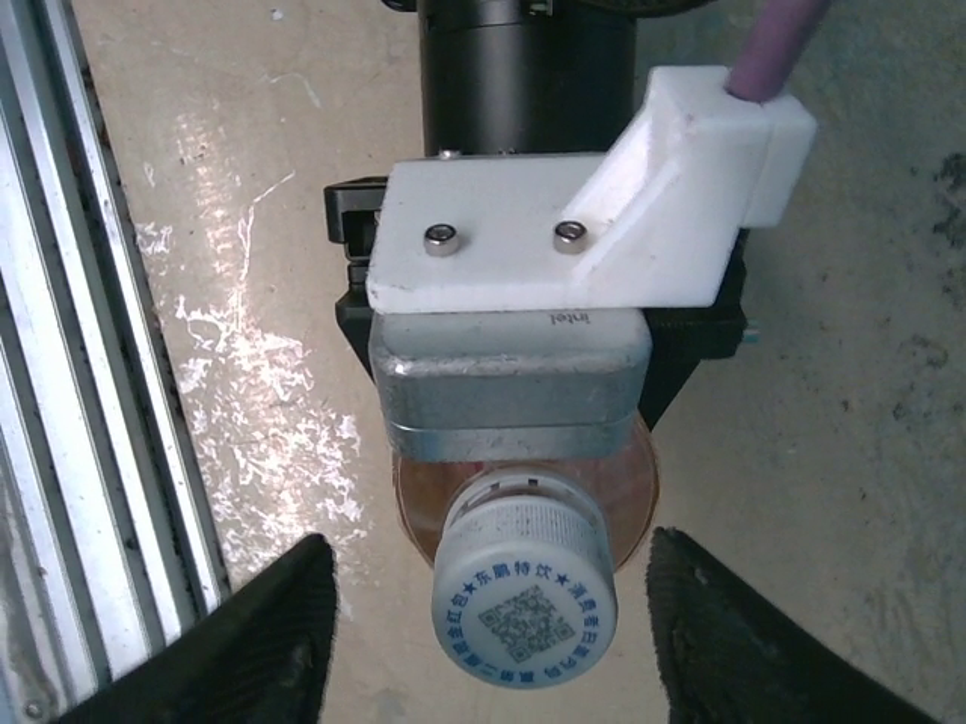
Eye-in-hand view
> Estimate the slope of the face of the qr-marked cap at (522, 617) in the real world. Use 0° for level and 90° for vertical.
18°.
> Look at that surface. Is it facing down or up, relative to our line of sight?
Down.
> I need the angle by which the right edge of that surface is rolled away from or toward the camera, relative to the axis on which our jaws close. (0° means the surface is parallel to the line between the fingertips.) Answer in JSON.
{"direction": "toward", "degrees": 1}
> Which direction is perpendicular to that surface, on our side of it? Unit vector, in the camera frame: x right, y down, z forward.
(-0.04, 0.35, -0.94)
